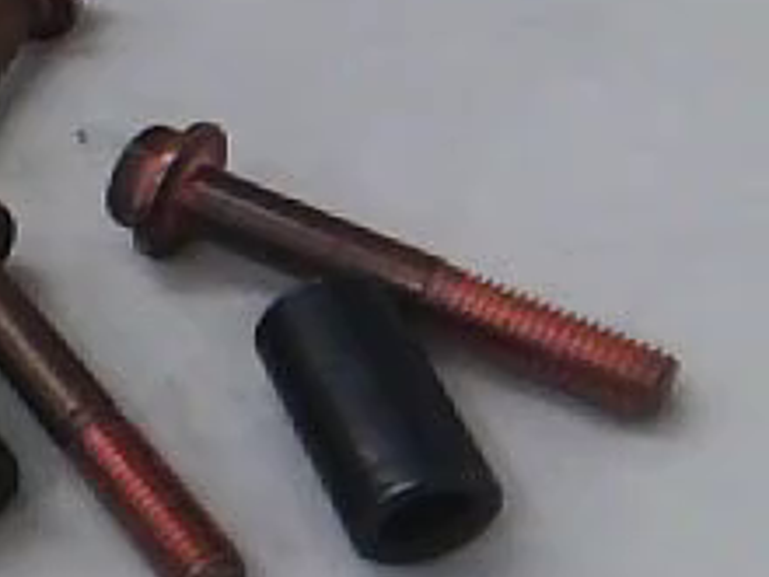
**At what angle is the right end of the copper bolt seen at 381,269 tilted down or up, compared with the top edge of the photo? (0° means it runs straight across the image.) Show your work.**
Ends: right 674,387; left 119,163
Result: 22° down

